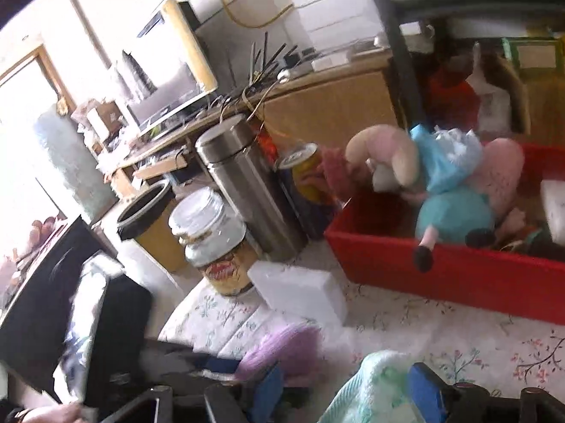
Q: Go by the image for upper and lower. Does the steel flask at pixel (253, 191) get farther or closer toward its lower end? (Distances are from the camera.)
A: Farther
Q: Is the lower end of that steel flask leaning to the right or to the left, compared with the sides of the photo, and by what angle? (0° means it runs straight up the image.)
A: 27 degrees right
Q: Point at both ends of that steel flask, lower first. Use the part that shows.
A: (289, 260) and (218, 122)
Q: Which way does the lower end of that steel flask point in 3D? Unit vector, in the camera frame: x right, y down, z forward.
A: (0.39, 0.79, 0.47)
